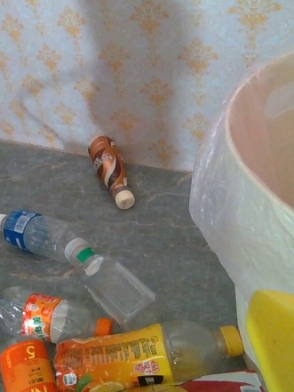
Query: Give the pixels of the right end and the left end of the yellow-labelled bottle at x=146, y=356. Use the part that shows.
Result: x=242, y=342 and x=55, y=369
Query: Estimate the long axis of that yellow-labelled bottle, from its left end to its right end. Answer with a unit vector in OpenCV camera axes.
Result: (0.97, -0.18, 0.13)
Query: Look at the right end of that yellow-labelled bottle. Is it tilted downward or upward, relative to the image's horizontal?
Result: Up
